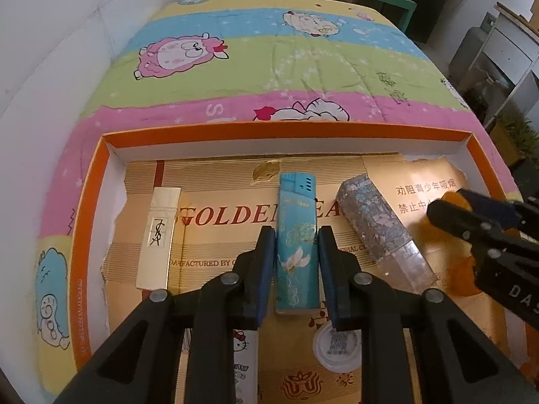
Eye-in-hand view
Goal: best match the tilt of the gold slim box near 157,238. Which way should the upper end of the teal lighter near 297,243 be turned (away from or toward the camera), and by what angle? 0 degrees.
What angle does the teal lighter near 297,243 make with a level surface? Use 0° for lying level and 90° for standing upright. 3 degrees.
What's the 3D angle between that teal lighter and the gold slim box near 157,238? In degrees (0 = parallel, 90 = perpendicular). 6 degrees.
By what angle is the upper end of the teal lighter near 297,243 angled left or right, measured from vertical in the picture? 1 degree right.
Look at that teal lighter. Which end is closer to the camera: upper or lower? Lower.
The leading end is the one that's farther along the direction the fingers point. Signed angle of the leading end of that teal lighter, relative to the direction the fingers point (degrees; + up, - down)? 37
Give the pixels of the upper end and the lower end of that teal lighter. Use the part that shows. 298,172 and 296,313
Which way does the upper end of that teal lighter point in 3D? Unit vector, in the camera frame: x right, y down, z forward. (0.08, -0.86, 0.50)
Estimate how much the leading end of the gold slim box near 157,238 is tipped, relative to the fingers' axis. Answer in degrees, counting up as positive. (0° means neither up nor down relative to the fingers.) 37
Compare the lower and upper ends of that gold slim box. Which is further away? Upper.
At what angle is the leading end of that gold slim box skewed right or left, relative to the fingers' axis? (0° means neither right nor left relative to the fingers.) 7 degrees left.
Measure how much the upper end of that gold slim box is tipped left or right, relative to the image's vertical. 10 degrees right.
